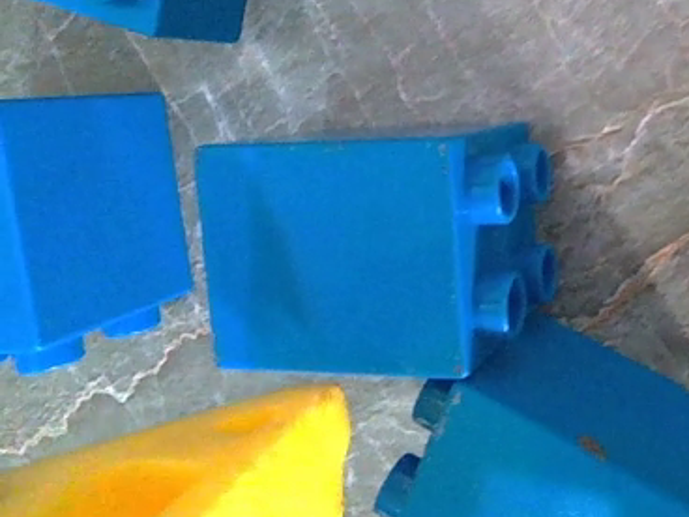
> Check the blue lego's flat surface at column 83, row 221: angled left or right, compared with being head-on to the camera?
right
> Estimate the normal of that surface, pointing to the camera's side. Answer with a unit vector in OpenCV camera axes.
x=0.84, y=-0.04, z=-0.55
